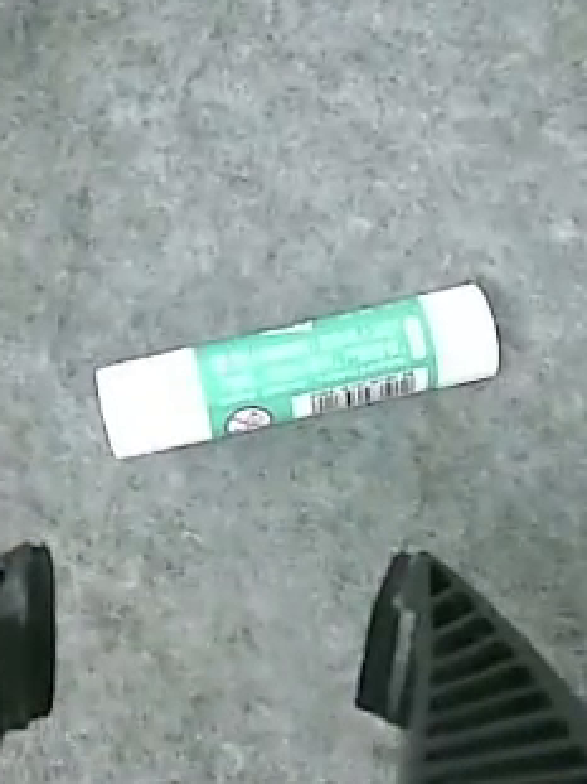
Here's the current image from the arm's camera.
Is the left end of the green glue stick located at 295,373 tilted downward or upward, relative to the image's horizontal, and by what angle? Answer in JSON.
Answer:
{"direction": "down", "degrees": 13}
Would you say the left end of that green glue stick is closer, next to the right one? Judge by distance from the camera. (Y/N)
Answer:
Y
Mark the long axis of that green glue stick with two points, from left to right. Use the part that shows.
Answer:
104,418 and 495,326
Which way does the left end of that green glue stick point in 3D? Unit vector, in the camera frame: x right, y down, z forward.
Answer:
[-0.96, 0.23, -0.14]
